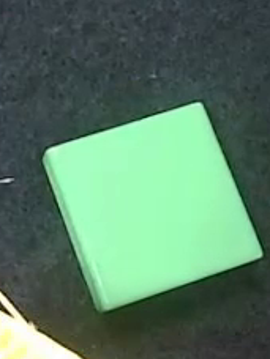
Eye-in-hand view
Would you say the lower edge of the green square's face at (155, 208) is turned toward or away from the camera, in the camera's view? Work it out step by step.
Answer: Normal (right, down, forward): (0.22, -0.20, -0.96)
Result: toward the camera
